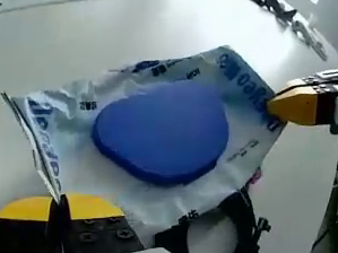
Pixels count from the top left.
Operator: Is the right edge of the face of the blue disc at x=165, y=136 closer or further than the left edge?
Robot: Further.
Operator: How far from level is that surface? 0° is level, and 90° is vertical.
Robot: 6 degrees.
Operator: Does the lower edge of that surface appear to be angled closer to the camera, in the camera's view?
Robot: Yep.
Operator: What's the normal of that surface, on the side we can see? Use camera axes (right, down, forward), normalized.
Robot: x=0.32, y=-0.57, z=-0.75
